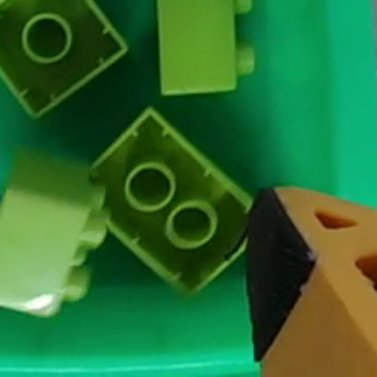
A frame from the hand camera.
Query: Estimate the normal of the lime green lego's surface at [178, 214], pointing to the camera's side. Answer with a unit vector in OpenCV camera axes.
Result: x=0.00, y=0.25, z=-0.97
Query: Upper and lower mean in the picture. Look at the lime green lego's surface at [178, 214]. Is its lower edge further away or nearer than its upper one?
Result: Further away
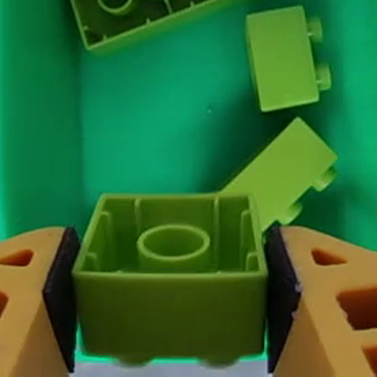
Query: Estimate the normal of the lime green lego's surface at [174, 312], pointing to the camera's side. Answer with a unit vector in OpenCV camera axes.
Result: x=-0.02, y=0.42, z=-0.91
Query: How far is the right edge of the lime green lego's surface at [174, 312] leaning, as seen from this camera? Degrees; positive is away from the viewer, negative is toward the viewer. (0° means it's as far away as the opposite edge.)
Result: -3
